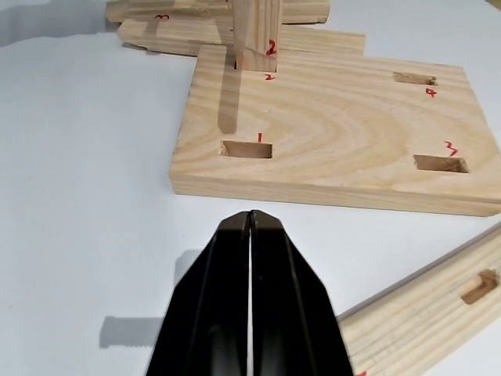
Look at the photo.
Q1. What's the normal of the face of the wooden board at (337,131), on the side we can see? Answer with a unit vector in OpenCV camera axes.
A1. [0.02, -0.47, -0.88]

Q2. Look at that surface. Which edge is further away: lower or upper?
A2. upper

